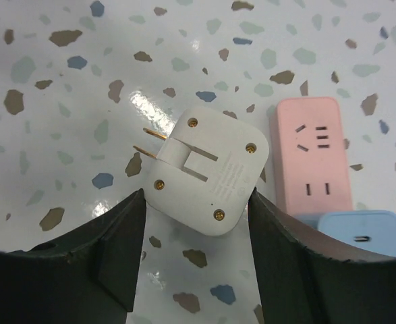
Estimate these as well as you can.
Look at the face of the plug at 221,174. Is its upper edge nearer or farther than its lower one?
farther

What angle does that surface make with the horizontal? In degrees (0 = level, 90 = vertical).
11°

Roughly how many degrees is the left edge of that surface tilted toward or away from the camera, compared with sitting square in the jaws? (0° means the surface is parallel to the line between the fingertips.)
4° away

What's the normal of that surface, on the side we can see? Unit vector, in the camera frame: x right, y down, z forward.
x=-0.08, y=-0.34, z=-0.94

